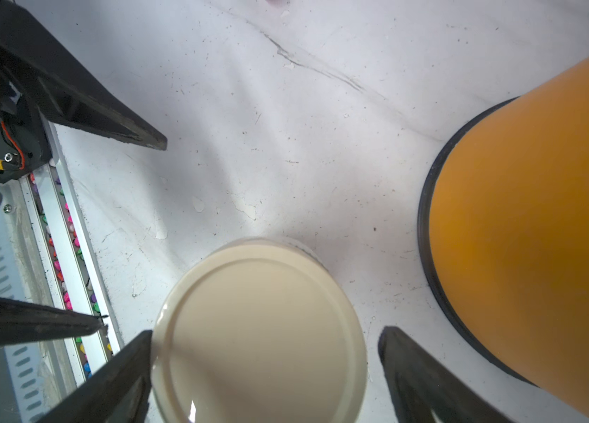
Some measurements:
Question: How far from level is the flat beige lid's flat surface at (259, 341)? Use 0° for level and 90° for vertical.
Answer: 4 degrees

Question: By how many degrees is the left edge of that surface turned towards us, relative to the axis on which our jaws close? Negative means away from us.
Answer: -4

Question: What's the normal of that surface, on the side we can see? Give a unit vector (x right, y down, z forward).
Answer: (0.03, -0.04, -1.00)

